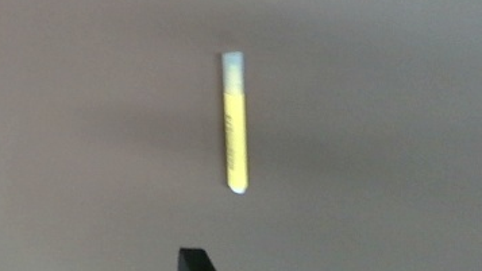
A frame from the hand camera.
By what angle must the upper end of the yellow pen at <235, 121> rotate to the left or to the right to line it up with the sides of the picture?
Turn it 3° right
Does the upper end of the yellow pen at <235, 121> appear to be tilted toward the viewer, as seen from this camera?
Yes
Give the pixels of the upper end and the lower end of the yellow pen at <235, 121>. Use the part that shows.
<231, 52> and <238, 193>
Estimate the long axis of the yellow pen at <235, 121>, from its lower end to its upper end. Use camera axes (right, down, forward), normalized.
(-0.02, -0.90, -0.44)
